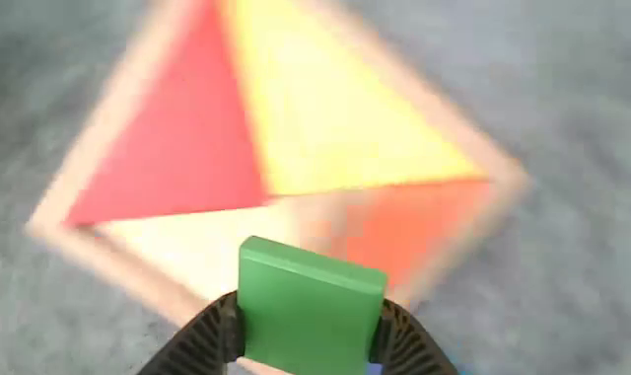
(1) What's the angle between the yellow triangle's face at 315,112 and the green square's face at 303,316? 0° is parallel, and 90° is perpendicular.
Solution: 14°.
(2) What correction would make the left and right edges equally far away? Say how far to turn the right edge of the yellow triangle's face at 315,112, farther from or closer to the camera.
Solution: Turn it 1° farther from the camera.
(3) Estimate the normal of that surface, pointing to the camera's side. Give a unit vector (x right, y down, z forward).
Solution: [-0.02, 0.24, -0.97]
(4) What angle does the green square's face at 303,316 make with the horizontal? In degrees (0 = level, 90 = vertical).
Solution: 17°.
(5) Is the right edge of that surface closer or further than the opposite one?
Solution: Closer.
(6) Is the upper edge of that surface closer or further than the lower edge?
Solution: Closer.
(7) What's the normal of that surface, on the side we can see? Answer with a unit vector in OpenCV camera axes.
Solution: [-0.23, 0.34, -0.91]
